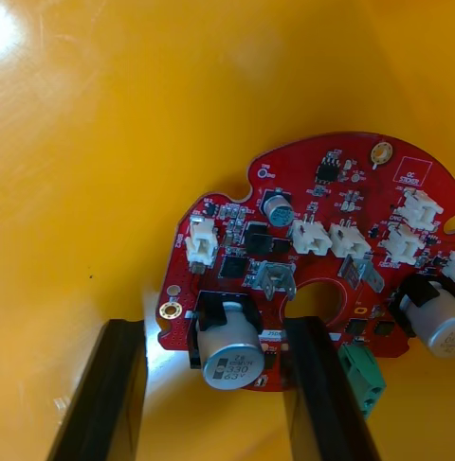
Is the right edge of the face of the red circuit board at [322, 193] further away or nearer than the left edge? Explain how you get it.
Normal (right, down, forward): (0.14, 0.44, -0.89)
Result: Further away.
